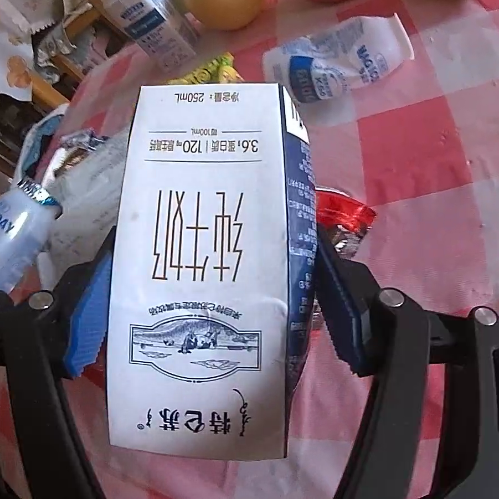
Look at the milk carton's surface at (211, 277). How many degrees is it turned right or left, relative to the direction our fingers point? Left by 2°.
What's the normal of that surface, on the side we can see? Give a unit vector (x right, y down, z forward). x=0.05, y=-0.14, z=-0.99
